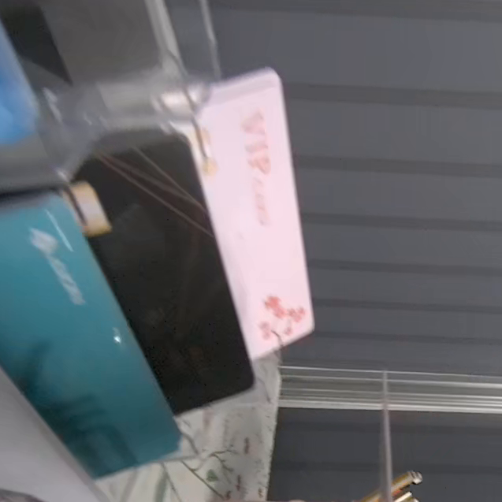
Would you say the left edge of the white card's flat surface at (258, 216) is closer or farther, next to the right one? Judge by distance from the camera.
closer
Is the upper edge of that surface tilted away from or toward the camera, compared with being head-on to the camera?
toward
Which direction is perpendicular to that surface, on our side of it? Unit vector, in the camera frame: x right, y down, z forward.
(0.45, 0.47, -0.76)
